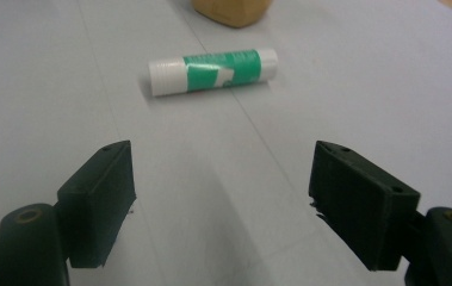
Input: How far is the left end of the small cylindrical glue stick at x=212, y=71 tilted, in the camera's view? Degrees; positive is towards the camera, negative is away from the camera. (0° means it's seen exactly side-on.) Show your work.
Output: Ends: left x=150, y=80; right x=277, y=62
Axis, right to left (right, down, forward): (-0.94, 0.18, -0.29)
Result: 17
